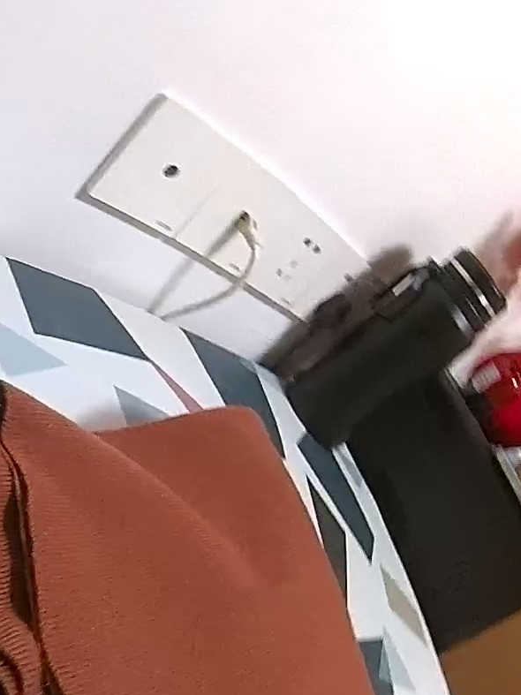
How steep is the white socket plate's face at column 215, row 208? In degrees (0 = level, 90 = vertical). 88°
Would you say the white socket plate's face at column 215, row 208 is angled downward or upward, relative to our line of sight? down
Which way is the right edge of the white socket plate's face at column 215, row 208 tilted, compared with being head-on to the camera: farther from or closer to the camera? farther
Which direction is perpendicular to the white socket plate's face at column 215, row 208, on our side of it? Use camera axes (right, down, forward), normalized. [0.46, 0.71, -0.53]
